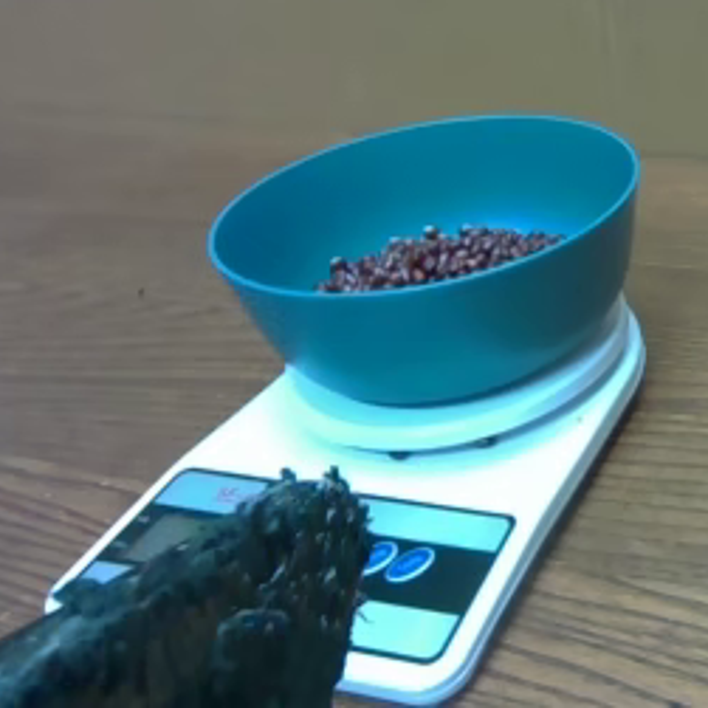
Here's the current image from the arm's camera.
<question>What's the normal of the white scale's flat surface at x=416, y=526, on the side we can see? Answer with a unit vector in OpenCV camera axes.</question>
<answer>(-0.30, -0.77, -0.56)</answer>
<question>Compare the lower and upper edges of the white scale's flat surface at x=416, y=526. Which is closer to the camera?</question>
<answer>Lower.</answer>
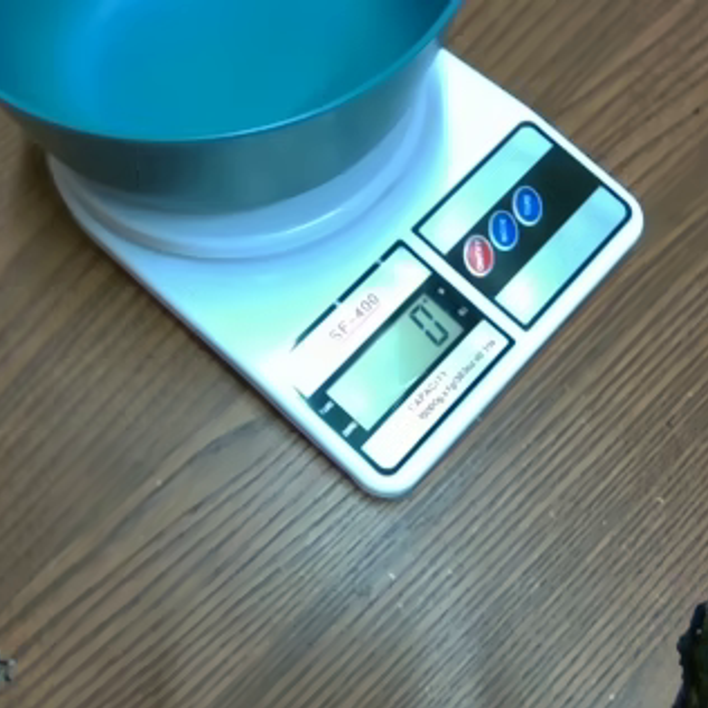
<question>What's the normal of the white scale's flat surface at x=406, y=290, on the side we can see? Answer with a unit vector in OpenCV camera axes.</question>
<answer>(0.08, -0.31, -0.95)</answer>
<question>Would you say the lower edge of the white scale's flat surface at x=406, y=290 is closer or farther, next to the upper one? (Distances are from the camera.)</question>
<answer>Closer.</answer>
